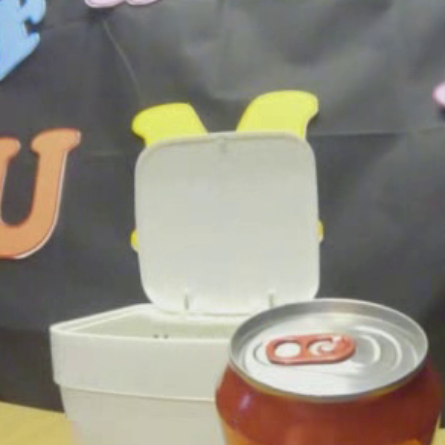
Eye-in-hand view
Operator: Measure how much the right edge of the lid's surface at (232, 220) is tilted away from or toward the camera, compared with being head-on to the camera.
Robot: 15° toward.
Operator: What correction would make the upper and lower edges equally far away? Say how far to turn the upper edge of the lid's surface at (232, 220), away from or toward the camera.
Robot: Turn it 4° away from the camera.
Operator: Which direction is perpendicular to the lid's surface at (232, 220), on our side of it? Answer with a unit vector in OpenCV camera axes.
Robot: [-0.28, 0.08, -0.96]
